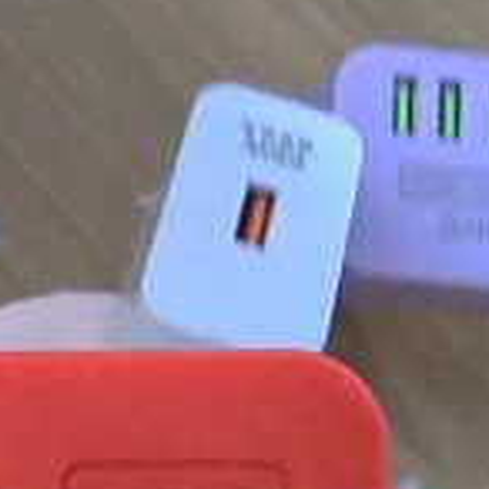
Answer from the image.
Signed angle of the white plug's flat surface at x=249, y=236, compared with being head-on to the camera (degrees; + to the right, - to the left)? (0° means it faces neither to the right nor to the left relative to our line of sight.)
21
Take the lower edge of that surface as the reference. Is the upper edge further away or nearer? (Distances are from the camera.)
Further away.
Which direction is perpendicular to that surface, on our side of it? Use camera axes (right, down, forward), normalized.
[0.30, -0.55, -0.78]
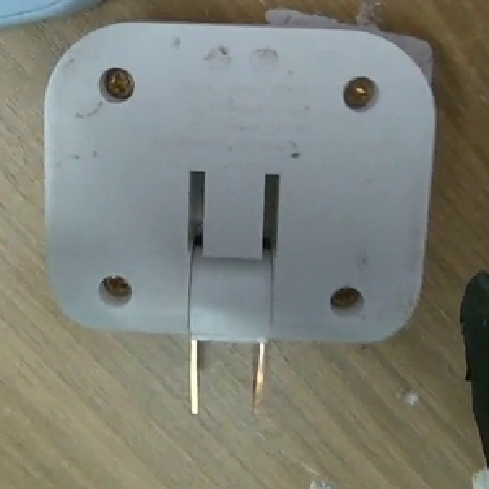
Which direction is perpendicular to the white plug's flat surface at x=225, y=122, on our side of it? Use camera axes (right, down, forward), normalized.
[0.01, 0.36, -0.93]
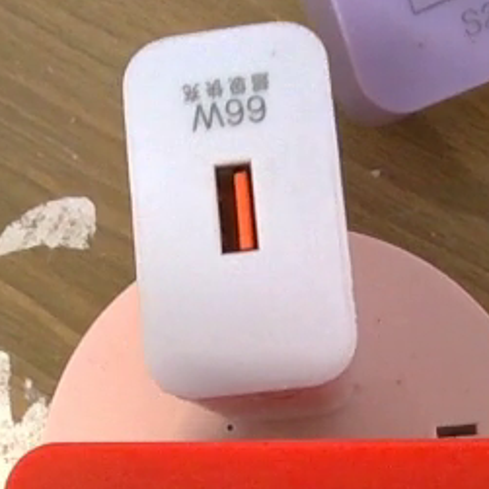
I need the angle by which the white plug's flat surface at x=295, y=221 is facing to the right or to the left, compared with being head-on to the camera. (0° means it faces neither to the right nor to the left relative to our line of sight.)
4 degrees to the left.
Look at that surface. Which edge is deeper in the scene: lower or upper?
The upper edge.
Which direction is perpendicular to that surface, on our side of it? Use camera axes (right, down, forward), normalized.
[-0.13, -0.28, -0.95]
